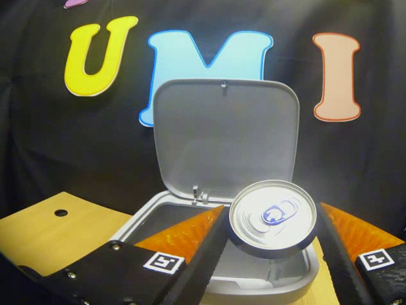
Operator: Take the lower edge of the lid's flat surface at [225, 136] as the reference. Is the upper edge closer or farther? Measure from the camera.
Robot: Closer.
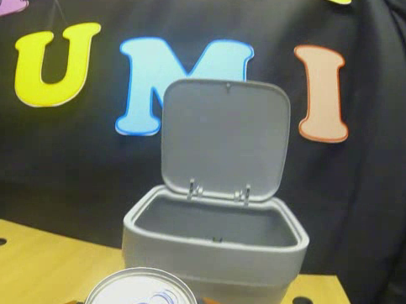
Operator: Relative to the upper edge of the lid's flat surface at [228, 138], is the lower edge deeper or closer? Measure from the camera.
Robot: Deeper.
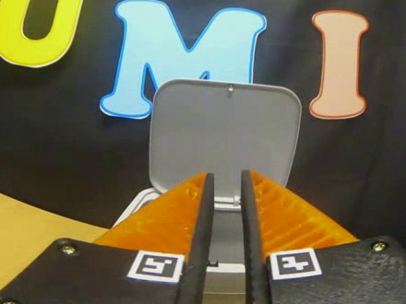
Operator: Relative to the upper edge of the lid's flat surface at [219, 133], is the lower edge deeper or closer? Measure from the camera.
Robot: Deeper.
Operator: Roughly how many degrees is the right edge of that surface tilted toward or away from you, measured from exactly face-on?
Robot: Away by 3 degrees.
